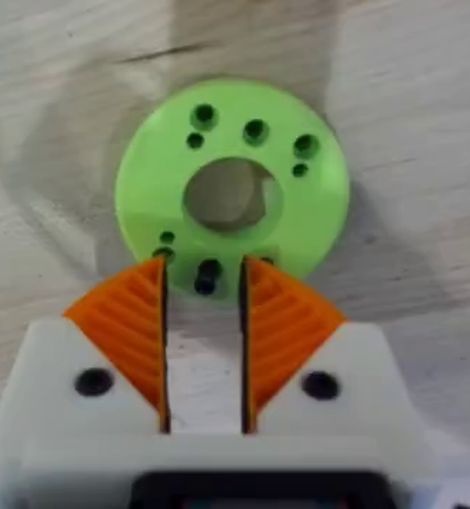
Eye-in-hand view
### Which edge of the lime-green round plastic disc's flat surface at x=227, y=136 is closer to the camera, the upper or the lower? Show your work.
Normal (right, down, forward): x=0.05, y=0.43, z=-0.90
Result: upper

